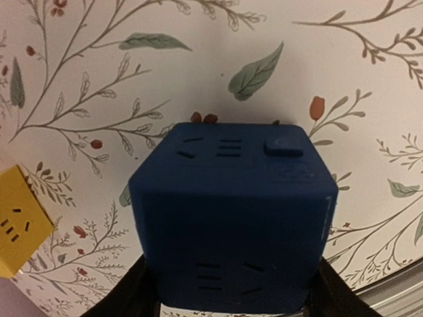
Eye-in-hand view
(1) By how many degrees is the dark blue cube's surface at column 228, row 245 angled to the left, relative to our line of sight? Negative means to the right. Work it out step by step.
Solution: Normal (right, down, forward): [-0.13, 0.40, -0.91]
Result: 5
